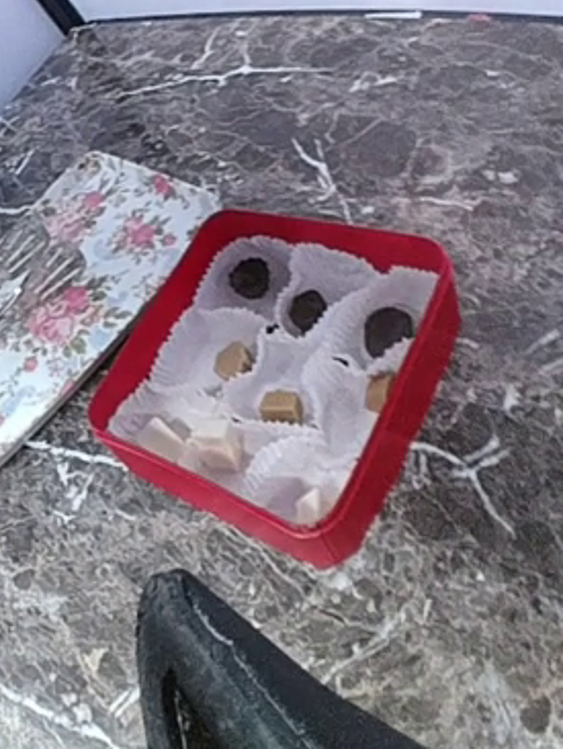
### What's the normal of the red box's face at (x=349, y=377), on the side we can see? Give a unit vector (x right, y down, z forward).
(-0.31, -0.52, -0.79)

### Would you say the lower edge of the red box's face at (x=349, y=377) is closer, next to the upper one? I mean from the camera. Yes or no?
Yes.

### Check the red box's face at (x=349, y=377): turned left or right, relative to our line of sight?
Left.

